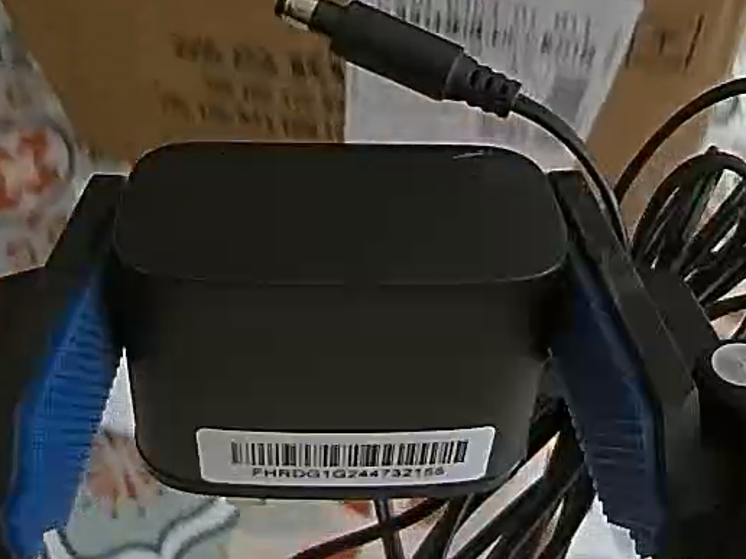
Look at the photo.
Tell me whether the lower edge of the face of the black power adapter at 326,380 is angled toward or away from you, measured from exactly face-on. away
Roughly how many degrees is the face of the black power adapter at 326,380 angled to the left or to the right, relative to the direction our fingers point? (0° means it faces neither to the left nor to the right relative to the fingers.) 1 degree right
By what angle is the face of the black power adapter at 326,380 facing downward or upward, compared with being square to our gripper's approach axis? 6 degrees down
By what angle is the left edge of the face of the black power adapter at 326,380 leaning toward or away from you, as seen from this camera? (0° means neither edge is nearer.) 1 degree toward
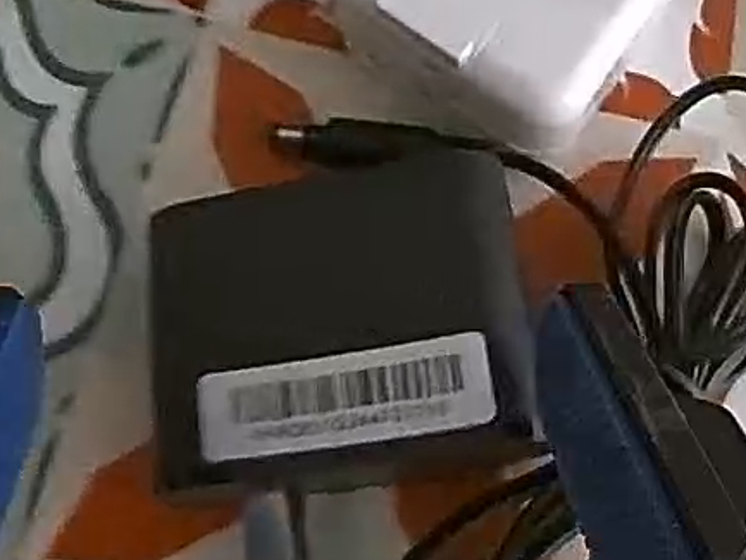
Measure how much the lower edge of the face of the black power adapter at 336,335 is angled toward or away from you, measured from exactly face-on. 15 degrees toward
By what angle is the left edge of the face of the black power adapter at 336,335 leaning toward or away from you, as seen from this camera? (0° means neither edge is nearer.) 11 degrees away
